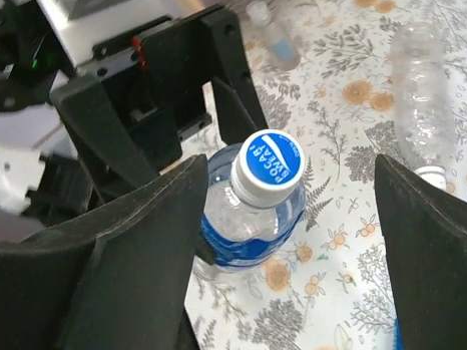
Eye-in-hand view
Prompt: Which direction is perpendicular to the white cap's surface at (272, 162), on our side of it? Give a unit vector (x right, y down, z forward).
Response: (0.17, -0.21, -0.96)

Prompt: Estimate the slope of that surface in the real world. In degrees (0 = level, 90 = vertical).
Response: 43 degrees.

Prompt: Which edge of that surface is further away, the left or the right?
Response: Right.

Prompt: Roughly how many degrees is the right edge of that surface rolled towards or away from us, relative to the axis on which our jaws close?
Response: Away by 18 degrees.

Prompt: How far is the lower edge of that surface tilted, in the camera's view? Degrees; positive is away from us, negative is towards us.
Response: -14

